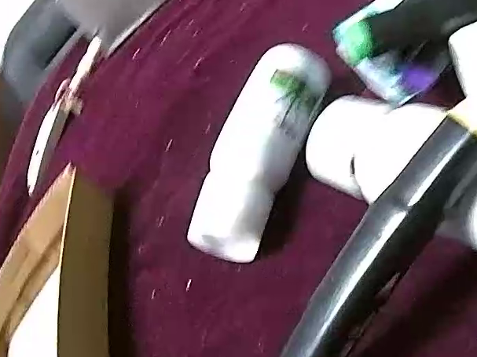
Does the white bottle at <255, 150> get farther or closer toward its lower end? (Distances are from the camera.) Closer
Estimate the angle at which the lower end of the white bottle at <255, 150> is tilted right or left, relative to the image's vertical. Left by 21 degrees
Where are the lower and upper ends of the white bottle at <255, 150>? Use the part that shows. <221, 258> and <302, 47>
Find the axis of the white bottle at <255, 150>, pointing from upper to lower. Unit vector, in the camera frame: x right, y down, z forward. (-0.32, 0.93, -0.17)
